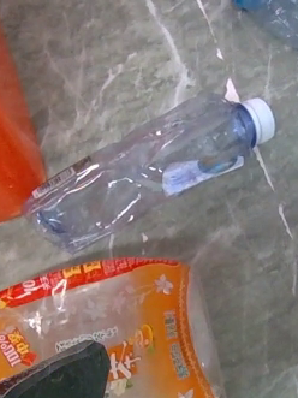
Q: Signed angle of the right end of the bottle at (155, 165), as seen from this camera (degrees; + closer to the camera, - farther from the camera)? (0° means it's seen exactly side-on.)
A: -5
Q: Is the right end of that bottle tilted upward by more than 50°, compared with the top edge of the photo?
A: No.
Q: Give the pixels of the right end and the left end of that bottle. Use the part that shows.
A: (268, 104) and (37, 229)
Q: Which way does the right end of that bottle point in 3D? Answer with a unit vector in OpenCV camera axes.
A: [0.87, -0.49, 0.04]
